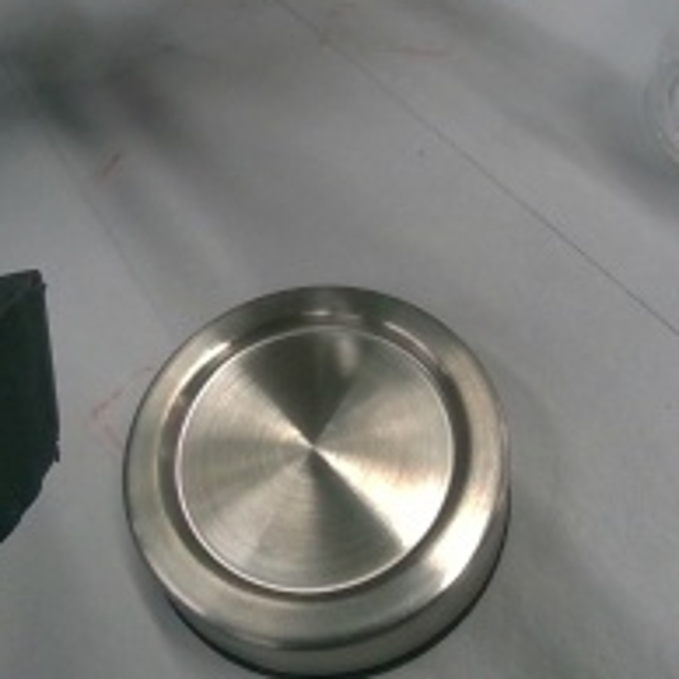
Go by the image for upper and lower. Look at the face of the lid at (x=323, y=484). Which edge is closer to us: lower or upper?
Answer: lower
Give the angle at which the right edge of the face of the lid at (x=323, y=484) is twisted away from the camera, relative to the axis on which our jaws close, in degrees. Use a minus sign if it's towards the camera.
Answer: -8
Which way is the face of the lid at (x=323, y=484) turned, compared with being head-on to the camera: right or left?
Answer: left
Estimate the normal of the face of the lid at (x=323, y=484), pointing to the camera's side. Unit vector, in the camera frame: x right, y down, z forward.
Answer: (-0.13, -0.51, -0.85)
